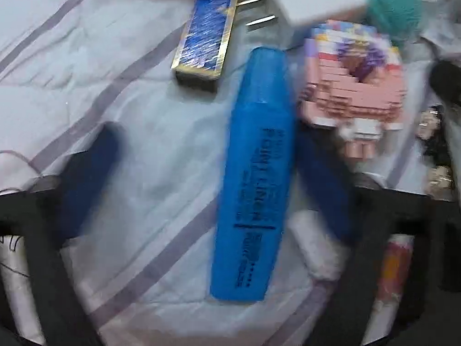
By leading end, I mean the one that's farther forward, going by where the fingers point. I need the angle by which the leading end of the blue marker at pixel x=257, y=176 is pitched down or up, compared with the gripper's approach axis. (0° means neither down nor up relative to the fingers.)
47° up
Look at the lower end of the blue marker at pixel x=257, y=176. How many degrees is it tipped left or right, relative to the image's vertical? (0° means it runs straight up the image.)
7° left
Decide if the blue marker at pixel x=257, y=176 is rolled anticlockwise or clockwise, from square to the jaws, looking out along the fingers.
Clockwise
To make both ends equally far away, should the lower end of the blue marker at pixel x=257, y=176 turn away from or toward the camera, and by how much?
Turn it 5° away from the camera
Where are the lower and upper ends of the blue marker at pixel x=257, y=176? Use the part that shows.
x=236, y=301 and x=267, y=47
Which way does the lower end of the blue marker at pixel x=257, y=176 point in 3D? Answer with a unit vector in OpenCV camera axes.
[-0.12, 0.99, -0.07]
